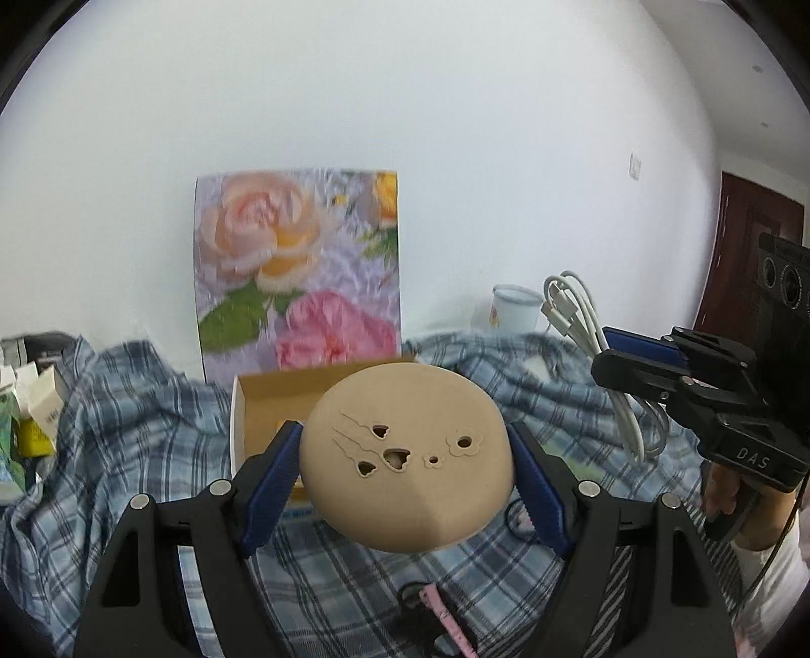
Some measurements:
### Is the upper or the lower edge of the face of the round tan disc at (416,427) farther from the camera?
Upper

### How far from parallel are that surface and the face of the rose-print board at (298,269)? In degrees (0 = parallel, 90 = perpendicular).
61 degrees

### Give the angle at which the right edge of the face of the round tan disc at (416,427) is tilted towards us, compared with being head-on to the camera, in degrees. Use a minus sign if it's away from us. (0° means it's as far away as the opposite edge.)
-4

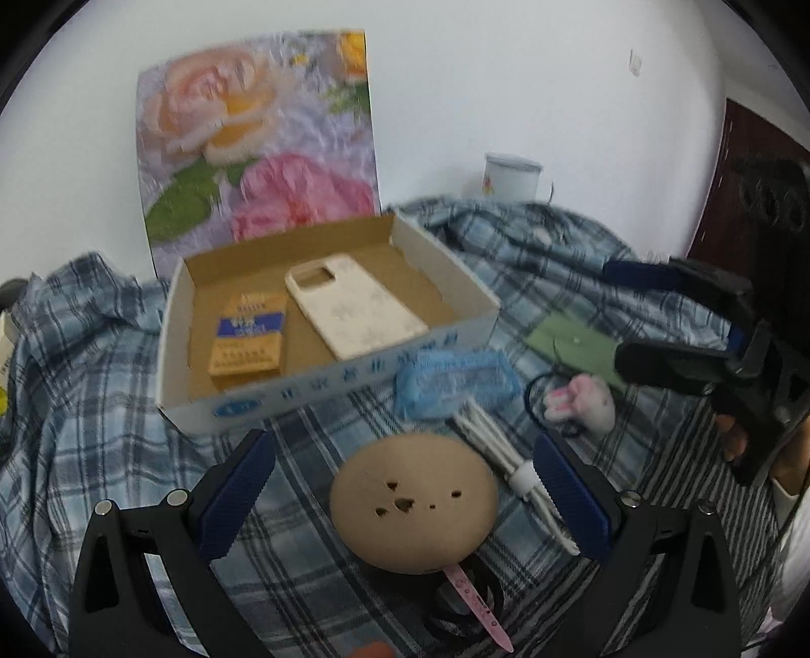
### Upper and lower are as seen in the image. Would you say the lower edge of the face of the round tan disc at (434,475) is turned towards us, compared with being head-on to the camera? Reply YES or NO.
YES

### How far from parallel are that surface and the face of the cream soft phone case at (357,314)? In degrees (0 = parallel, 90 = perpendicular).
18 degrees

